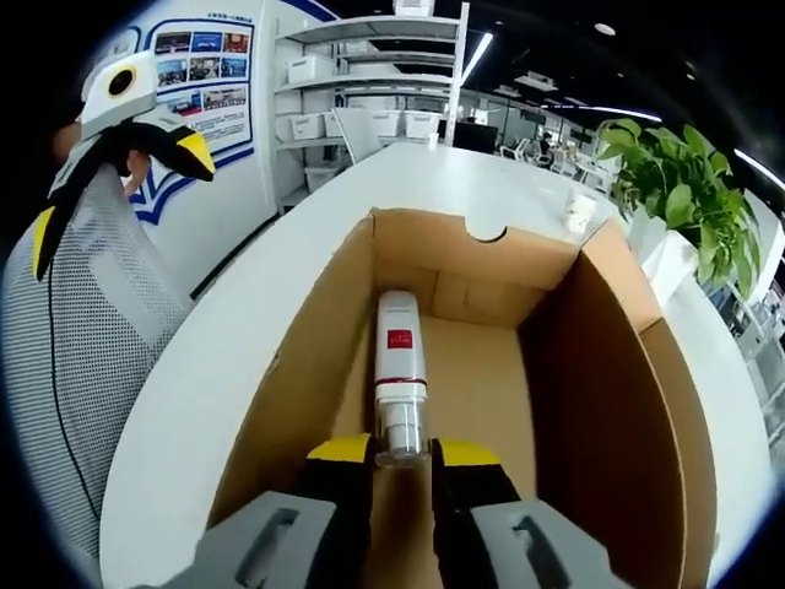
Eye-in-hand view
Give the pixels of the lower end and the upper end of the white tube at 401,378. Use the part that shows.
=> 406,465 and 397,291
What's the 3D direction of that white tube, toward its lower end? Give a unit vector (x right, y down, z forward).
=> x=0.02, y=0.65, z=-0.76
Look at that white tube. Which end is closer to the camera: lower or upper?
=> Lower
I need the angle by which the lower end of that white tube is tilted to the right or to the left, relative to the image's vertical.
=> 3 degrees right
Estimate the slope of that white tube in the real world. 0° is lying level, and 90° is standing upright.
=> 0 degrees
